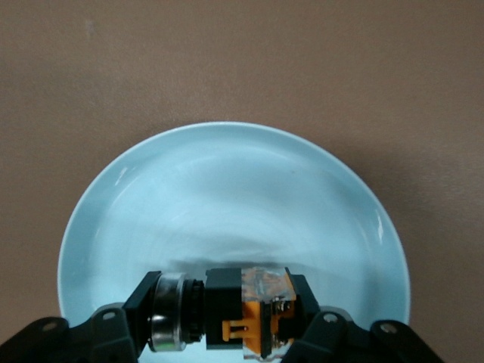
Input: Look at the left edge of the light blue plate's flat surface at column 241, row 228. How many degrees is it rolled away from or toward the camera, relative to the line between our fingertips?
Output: 5 deg away from the camera
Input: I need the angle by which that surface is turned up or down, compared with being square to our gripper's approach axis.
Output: 1 deg down
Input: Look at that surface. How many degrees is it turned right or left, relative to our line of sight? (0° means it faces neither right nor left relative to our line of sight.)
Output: 6 deg left
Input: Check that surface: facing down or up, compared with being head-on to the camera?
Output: down
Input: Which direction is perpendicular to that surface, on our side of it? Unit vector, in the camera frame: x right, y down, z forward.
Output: (-0.10, 0.09, -0.99)
